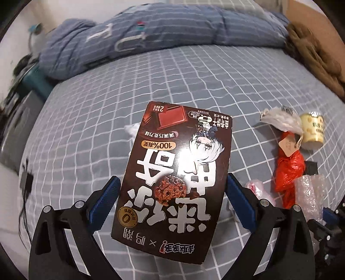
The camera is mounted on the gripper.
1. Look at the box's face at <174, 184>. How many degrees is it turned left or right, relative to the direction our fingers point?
7° left
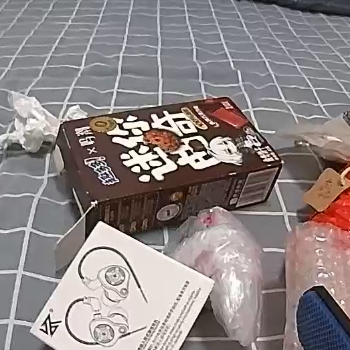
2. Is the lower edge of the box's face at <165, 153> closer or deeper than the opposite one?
Closer
